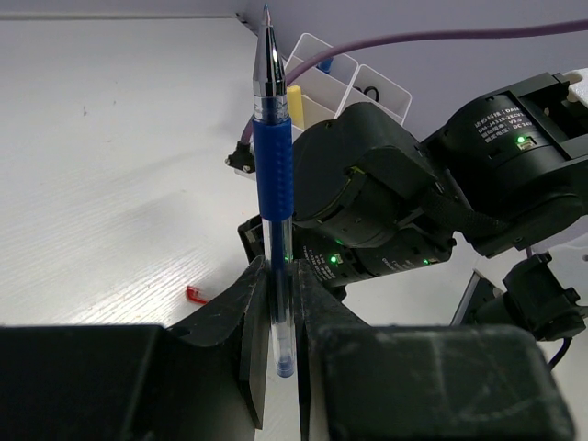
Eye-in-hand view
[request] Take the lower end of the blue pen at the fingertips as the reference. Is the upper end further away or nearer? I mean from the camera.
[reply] nearer
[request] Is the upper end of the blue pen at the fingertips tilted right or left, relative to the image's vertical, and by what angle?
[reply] left by 3 deg
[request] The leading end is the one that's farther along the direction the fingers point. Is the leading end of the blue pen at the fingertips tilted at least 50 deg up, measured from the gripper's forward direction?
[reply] yes
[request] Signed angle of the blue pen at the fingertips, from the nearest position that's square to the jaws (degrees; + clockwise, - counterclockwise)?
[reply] 0
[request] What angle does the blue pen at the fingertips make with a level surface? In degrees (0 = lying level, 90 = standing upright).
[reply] 62 deg
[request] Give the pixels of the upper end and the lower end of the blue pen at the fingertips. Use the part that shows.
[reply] (266, 5) and (284, 377)
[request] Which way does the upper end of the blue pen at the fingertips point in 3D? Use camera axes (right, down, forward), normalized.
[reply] x=-0.01, y=-0.82, z=-0.57
